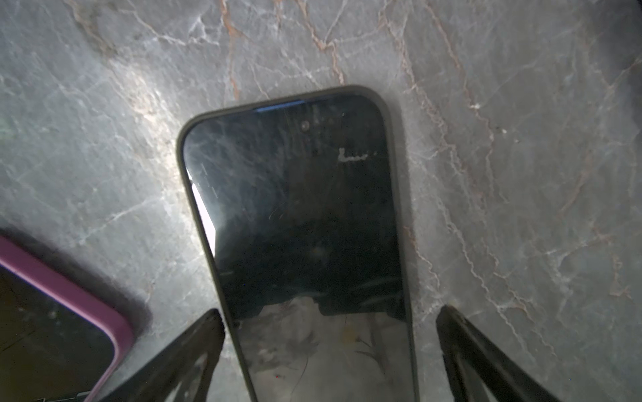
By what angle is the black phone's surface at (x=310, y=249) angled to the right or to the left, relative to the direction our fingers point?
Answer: To the right by 3°
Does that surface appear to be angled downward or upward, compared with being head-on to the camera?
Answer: Downward
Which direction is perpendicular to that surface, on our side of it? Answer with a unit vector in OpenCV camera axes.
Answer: (0.03, 0.27, -0.96)
